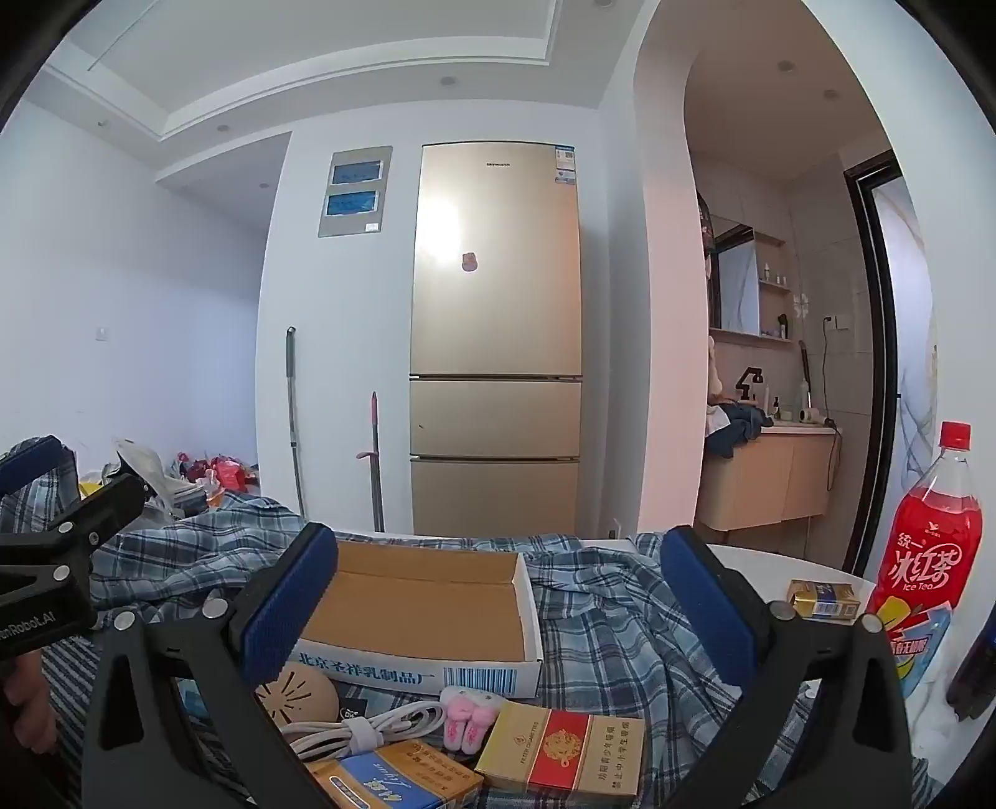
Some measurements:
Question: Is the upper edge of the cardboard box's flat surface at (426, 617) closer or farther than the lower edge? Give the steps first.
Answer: Normal (right, down, forward): [0.04, -1.00, -0.08]
Result: Farther

